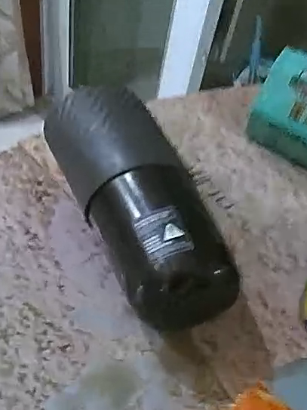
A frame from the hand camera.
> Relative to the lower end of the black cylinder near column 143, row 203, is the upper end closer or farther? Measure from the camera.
Farther.
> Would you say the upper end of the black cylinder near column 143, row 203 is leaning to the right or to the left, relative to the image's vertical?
To the left.
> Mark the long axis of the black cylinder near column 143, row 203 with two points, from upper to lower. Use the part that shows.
column 74, row 89 and column 202, row 324
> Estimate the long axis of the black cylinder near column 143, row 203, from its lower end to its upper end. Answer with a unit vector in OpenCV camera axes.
(-0.38, -0.77, 0.51)
